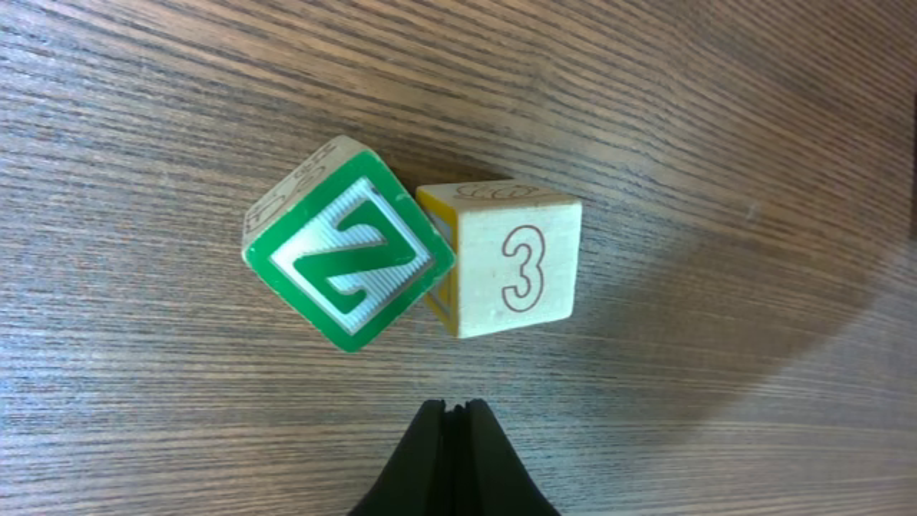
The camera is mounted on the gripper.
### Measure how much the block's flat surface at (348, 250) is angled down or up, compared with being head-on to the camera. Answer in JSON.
{"direction": "down", "degrees": 17}

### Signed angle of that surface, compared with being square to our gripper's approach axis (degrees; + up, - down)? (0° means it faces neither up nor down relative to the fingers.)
7

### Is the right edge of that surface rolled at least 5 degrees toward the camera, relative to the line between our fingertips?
no

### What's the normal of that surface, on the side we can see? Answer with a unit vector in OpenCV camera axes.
(0.38, 0.31, -0.87)

